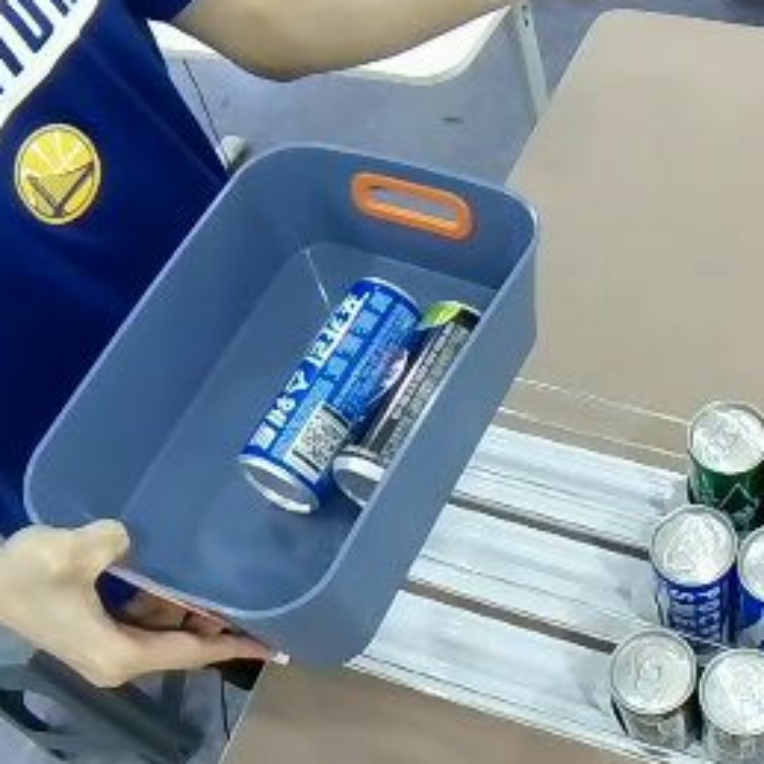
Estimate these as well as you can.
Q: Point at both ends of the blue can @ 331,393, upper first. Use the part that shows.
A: 398,289 and 266,498
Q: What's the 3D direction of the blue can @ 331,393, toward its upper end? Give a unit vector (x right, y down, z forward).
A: (0.48, -0.78, 0.40)
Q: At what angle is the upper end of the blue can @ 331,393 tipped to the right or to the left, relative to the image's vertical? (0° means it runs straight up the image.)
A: 32 degrees to the right
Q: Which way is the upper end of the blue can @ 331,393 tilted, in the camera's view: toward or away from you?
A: Away from me
